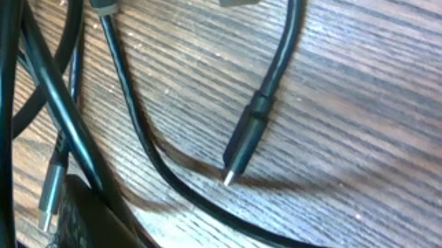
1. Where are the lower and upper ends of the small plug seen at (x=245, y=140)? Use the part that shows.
(x=224, y=185) and (x=265, y=95)
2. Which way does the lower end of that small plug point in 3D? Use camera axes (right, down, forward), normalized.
(-0.37, 0.88, 0.30)
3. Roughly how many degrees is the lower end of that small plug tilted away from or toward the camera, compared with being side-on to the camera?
Away from the camera by 18°
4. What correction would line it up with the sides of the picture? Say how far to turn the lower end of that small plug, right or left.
Turn it right by 24°
